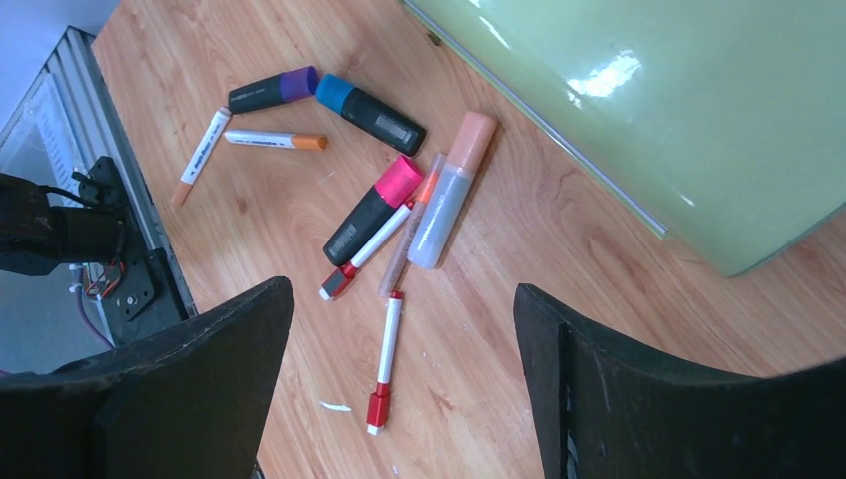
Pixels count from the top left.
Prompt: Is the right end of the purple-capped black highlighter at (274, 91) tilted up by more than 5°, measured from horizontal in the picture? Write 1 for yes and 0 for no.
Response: 1

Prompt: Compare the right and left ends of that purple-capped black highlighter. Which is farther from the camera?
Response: The left end

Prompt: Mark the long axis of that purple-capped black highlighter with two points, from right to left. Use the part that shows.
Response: (319, 77) and (228, 105)

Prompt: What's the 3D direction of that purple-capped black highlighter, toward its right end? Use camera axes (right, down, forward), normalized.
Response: (0.88, -0.04, -0.48)

